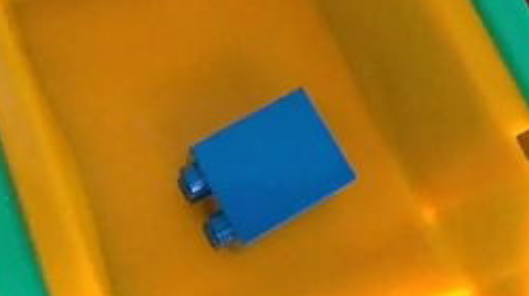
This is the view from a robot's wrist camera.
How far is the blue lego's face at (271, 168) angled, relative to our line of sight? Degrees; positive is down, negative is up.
-10
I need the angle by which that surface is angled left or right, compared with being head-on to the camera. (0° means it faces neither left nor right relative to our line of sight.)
right by 8 degrees
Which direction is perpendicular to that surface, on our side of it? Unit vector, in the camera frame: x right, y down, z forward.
[0.12, -0.19, -0.97]
